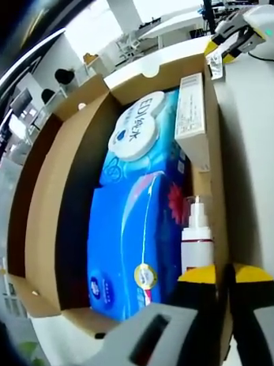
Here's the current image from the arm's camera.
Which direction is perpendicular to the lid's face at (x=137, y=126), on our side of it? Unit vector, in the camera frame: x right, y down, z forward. (-0.60, -0.38, -0.70)
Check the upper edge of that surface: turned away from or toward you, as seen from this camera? away
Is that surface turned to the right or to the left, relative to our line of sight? left
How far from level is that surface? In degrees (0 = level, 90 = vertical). 2 deg
